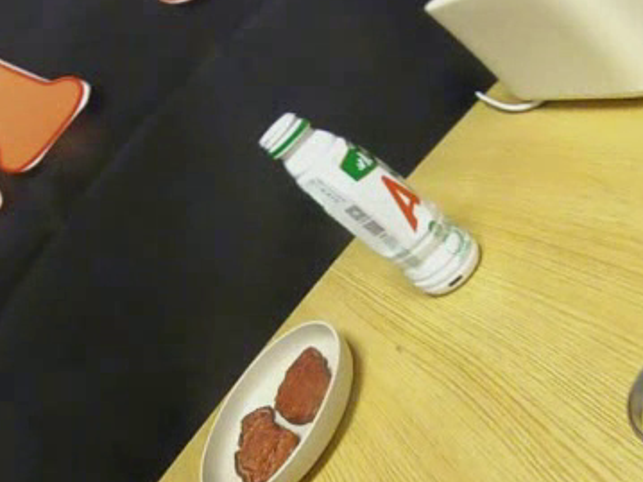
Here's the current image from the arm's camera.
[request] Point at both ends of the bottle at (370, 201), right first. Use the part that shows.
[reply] (463, 282) and (271, 126)
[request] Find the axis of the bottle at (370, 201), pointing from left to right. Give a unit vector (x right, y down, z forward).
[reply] (0.74, 0.66, 0.14)
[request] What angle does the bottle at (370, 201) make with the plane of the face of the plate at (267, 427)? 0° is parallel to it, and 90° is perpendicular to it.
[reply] 81°
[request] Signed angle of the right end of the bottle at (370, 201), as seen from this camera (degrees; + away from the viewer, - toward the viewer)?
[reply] 9
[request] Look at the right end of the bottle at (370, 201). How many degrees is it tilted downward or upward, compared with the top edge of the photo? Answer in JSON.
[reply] {"direction": "down", "degrees": 39}
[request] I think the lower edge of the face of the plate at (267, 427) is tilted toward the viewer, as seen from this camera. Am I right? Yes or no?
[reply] yes
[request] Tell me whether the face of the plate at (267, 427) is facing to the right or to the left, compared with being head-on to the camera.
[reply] left
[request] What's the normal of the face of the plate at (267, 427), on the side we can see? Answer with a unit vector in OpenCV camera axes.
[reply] (-0.75, -0.60, -0.28)
